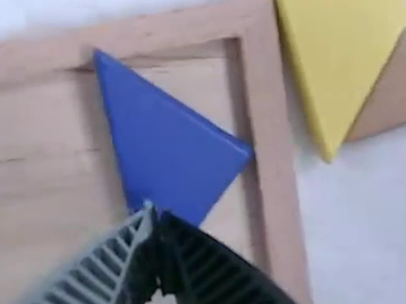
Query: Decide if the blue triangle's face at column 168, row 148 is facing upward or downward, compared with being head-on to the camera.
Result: downward
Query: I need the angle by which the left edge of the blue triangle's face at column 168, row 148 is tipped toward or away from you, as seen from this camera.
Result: 0 degrees
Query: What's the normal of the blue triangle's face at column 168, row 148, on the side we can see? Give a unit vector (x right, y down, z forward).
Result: (0.07, 0.29, -0.95)
